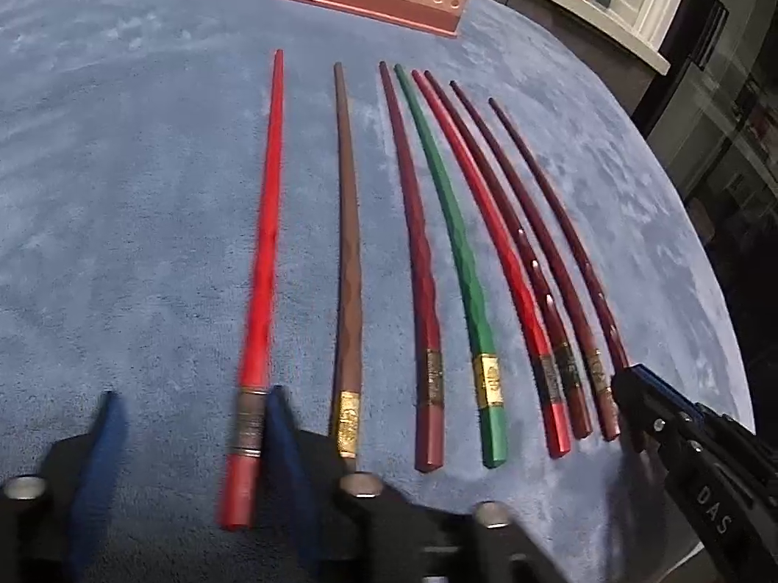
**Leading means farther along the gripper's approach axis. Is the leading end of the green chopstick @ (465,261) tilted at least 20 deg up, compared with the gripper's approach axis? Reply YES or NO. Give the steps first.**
Ends: upper (396,64); lower (496,467)
Axis, lower to upper (right, down, forward): x=-0.10, y=-0.83, z=0.55
Fingers: x=-0.42, y=-0.28, z=0.86
Result: YES

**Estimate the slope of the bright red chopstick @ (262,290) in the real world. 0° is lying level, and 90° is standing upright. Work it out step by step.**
Ends: lower (232,529); upper (278,50)
Axis, upper to lower (right, down, forward): x=0.08, y=0.83, z=-0.55
Up: x=0.41, y=-0.53, z=-0.74
Result: 0 deg

